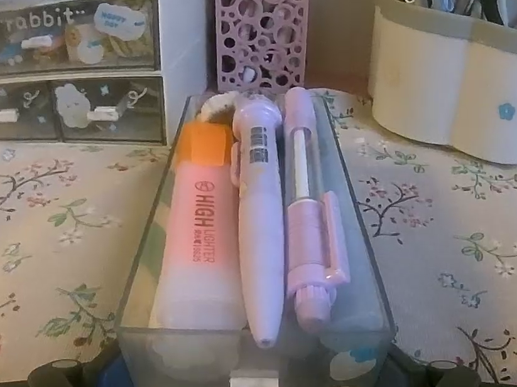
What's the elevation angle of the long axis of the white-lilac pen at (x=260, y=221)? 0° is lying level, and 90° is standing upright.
2°
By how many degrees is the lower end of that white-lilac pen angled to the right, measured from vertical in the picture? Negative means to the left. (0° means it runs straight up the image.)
3
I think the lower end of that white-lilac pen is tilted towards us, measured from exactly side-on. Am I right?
yep
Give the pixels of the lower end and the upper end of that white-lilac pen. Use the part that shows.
(x=267, y=347) and (x=252, y=95)
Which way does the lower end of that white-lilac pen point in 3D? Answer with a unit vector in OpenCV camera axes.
(0.03, 0.59, -0.81)
